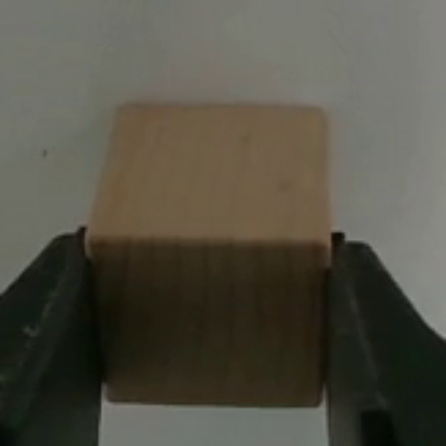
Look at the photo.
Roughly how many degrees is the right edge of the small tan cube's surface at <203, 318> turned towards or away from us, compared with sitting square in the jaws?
towards by 2°
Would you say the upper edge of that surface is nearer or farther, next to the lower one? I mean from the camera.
nearer
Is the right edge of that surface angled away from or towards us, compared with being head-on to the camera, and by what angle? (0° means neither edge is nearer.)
towards by 6°
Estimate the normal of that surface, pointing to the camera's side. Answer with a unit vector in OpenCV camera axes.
x=-0.07, y=0.48, z=-0.87
